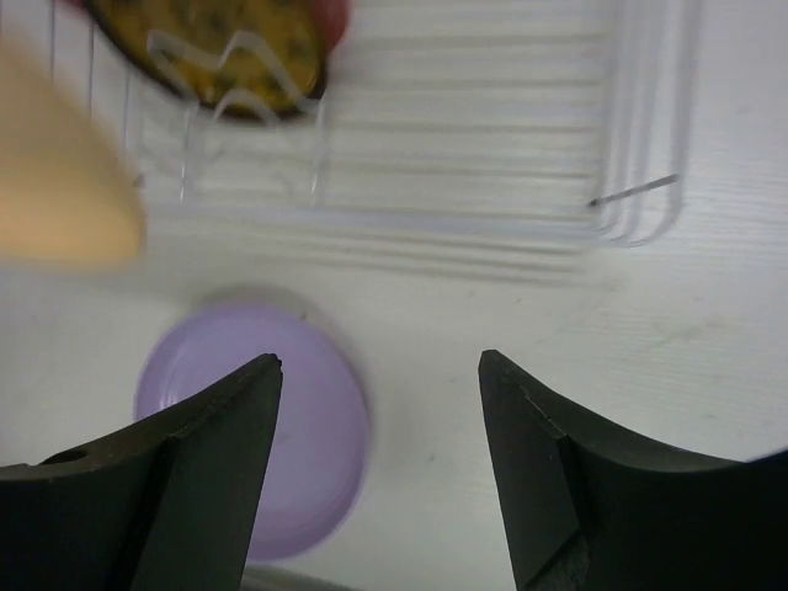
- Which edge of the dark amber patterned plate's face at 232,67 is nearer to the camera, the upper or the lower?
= Upper.
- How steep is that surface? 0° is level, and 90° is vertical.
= 58 deg.
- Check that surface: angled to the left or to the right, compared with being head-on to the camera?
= Left.
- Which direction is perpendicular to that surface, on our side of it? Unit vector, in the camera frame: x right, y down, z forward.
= x=-0.20, y=0.86, z=-0.46
